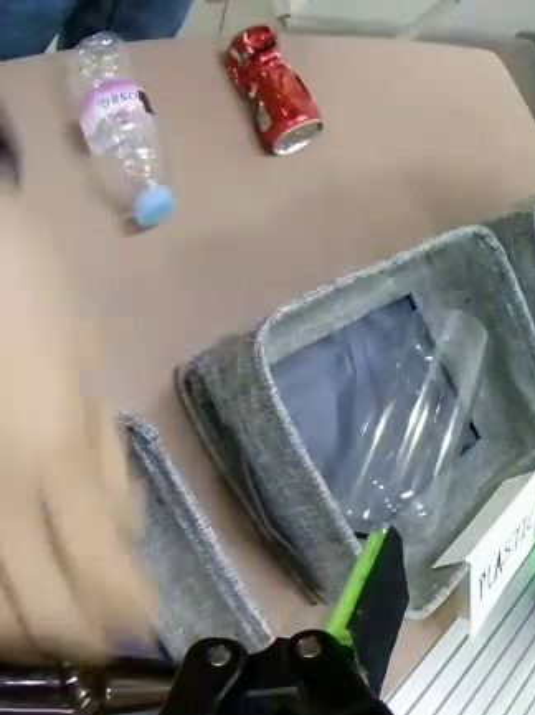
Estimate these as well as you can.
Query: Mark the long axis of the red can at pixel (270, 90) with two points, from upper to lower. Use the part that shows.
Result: (239, 33) and (302, 147)
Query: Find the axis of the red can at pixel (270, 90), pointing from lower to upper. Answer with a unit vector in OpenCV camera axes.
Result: x=-0.52, y=-0.84, z=0.11
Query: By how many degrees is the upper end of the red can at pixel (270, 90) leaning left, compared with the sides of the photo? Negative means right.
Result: 29
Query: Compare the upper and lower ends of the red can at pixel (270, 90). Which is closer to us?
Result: lower
